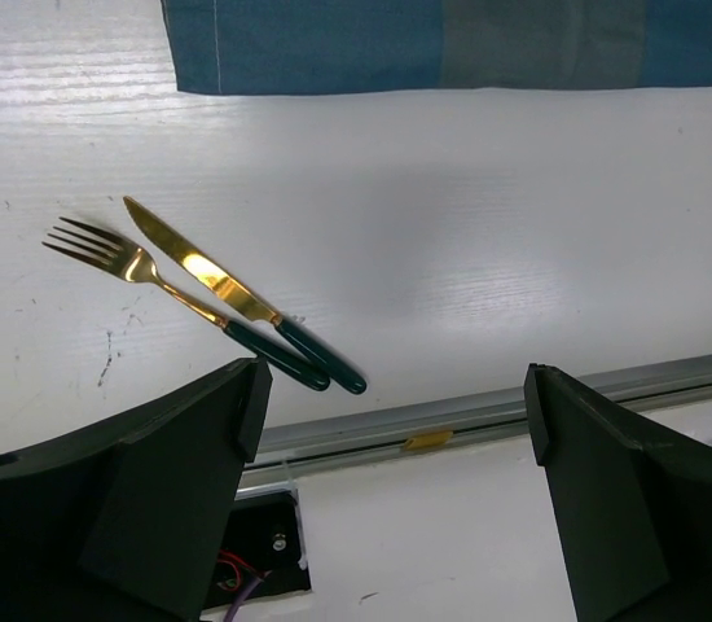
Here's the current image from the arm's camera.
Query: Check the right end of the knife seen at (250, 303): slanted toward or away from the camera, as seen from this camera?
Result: Away from the camera.
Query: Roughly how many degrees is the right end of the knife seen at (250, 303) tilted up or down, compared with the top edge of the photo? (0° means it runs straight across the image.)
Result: Down by 37 deg.
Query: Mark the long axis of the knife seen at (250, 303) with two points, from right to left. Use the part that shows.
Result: (366, 388) and (117, 204)
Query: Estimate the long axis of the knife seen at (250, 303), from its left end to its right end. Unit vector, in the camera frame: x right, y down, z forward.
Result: x=0.74, y=0.60, z=0.31
